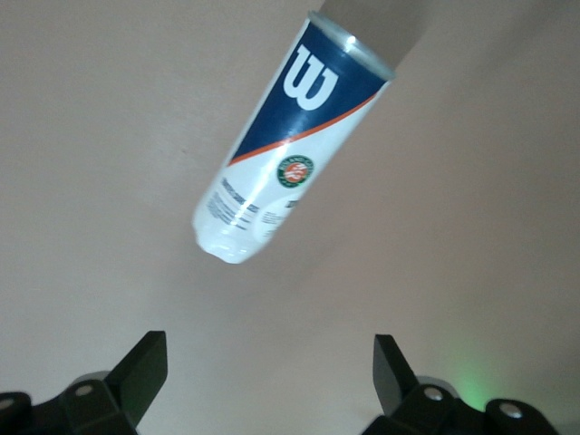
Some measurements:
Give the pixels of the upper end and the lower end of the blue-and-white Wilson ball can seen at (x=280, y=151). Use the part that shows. (x=352, y=35) and (x=216, y=257)
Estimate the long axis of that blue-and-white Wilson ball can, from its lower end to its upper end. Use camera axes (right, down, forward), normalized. x=0.50, y=-0.70, z=-0.50
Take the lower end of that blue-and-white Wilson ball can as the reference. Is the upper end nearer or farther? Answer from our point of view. Nearer
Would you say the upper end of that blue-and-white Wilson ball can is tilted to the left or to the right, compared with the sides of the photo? To the right
